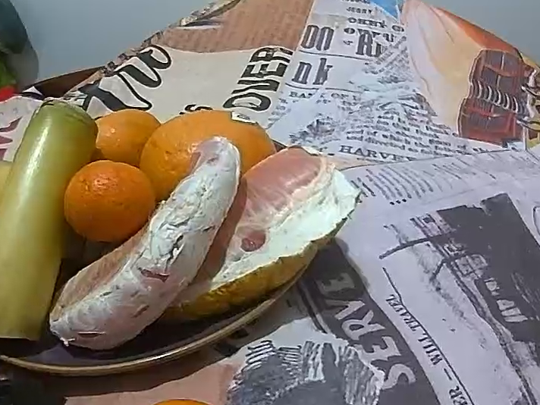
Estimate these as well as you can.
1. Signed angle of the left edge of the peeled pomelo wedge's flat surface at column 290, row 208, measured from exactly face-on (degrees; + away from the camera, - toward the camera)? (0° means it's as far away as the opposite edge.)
11
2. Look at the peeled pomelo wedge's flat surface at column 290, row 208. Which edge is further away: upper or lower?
The upper edge.
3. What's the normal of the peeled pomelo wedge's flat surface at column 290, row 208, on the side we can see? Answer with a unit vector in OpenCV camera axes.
x=-0.18, y=-0.65, z=-0.74
